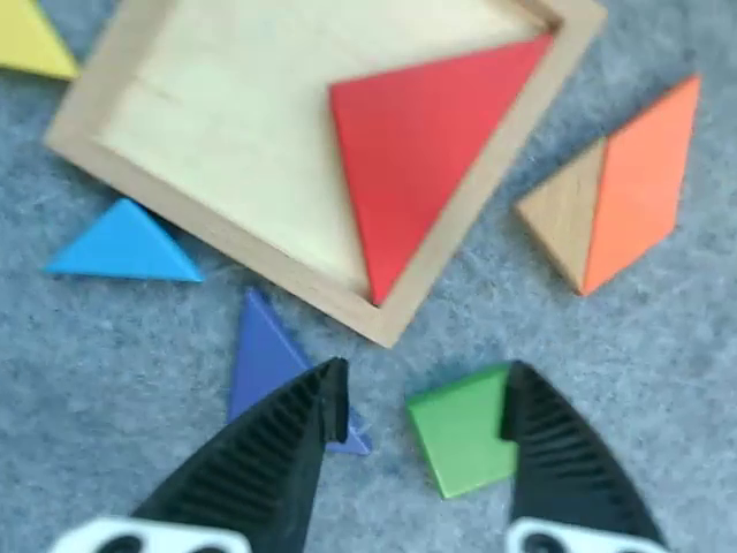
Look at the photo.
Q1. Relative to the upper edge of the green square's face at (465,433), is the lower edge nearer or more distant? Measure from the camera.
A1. more distant

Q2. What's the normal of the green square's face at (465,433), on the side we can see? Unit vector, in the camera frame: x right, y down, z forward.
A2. [0.02, 0.11, -0.99]

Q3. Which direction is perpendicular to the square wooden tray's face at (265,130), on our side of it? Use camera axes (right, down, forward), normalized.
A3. [0.00, 0.08, -1.00]

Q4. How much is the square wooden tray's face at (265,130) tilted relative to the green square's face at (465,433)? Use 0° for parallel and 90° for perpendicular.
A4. 2 degrees

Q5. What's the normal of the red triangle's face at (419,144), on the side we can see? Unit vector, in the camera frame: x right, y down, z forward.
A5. [0.01, 0.11, -0.99]

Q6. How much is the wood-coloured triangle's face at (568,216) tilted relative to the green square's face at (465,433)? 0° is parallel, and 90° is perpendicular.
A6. 3 degrees

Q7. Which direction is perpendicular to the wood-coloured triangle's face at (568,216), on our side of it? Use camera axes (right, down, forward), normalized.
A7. [-0.03, 0.09, -1.00]

